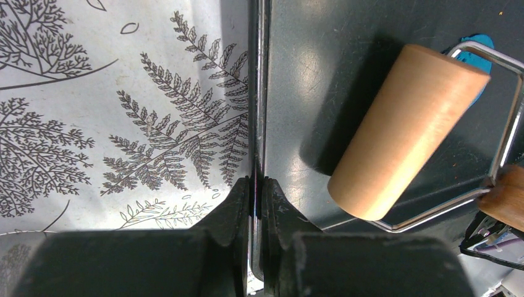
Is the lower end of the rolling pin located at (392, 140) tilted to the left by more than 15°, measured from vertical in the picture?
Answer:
Yes
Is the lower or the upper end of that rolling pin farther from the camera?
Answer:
The lower end
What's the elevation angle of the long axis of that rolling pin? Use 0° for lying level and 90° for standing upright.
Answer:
3°
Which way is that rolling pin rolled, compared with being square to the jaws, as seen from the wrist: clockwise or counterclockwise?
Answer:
Clockwise
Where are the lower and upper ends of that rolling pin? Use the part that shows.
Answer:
(345, 211) and (447, 56)
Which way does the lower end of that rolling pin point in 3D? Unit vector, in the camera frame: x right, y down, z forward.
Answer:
[-0.29, 0.81, 0.51]
